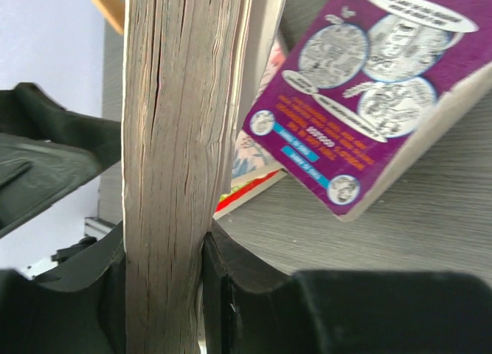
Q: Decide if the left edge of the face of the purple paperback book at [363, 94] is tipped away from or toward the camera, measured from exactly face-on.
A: away
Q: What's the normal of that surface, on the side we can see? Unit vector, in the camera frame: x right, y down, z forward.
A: (-0.54, -0.08, -0.84)
